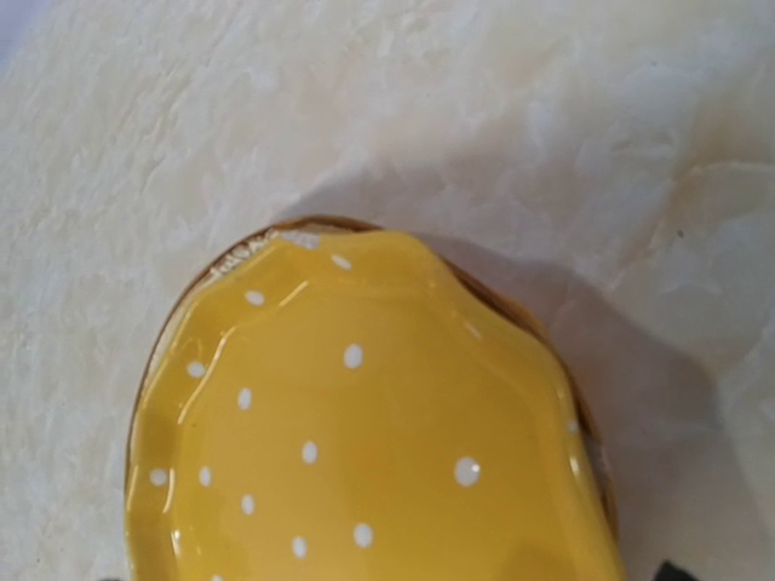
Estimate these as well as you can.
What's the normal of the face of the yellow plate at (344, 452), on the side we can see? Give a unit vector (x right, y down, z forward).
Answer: [-0.64, -0.14, -0.76]
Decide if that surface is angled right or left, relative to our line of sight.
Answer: Left.
